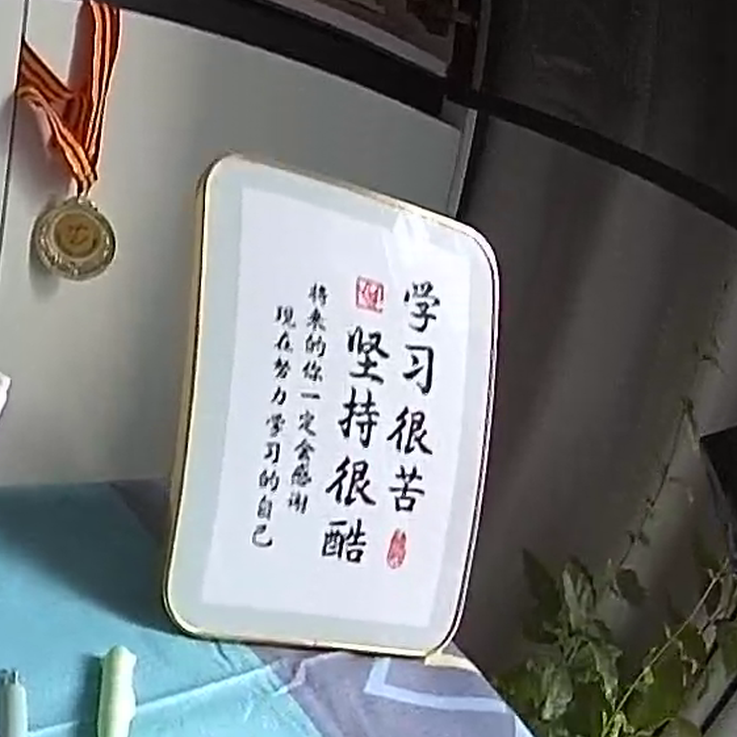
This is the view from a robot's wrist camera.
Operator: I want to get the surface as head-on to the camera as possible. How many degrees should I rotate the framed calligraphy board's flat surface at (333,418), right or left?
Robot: Turn it 31 degrees left.
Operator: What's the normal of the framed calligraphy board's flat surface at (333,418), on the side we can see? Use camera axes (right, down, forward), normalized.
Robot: (0.55, -0.04, -0.84)
